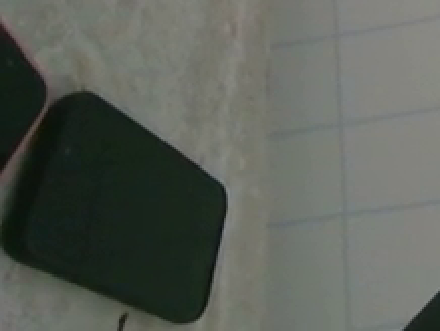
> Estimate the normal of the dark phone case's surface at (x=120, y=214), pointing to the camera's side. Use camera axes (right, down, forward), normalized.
x=0.87, y=-0.05, z=-0.49
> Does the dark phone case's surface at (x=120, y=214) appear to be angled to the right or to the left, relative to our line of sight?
right
